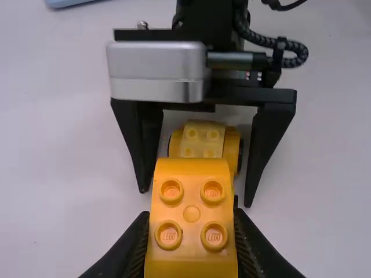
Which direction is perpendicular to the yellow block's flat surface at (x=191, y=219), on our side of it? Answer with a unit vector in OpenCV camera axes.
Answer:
x=-0.03, y=-0.55, z=-0.83
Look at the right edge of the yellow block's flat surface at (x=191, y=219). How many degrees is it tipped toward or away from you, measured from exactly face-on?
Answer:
1° toward.
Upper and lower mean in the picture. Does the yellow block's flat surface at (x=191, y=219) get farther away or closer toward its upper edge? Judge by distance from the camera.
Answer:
Farther away.
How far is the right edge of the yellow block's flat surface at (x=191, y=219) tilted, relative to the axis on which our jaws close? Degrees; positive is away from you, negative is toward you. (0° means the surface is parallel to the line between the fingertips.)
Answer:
-1
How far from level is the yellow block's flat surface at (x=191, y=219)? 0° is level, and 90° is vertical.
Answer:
8°.
